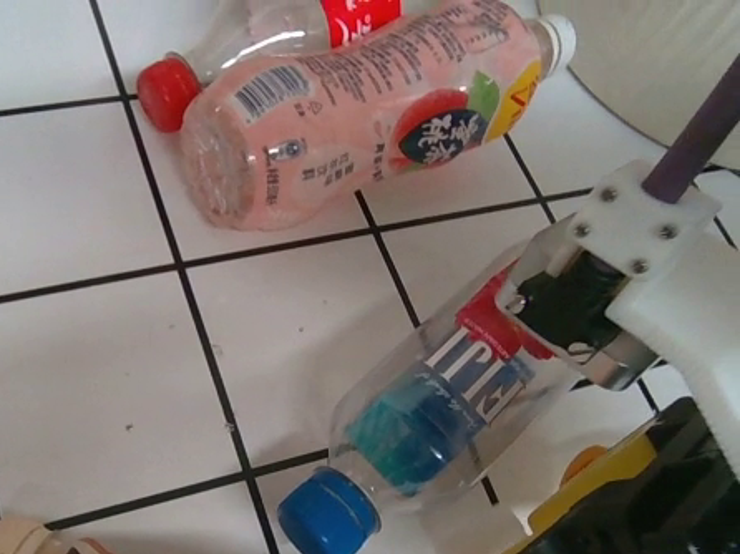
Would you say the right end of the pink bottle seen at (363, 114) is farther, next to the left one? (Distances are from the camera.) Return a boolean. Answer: true
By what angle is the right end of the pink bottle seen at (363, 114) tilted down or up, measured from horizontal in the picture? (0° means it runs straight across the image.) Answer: up by 18°
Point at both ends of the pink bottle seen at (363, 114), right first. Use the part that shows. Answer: (575, 44) and (185, 174)
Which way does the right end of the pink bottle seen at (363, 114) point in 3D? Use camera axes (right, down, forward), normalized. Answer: (0.77, -0.32, 0.55)
